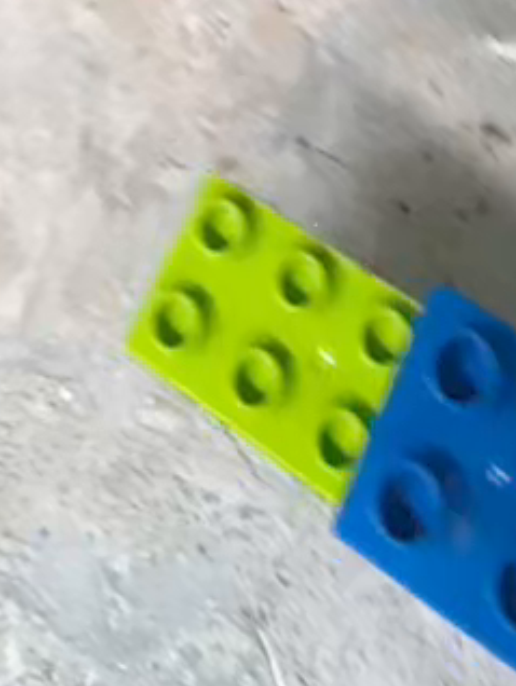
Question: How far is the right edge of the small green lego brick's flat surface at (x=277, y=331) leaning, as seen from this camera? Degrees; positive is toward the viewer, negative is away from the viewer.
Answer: 12

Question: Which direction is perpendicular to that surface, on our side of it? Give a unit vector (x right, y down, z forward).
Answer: (-0.23, -0.08, -0.97)

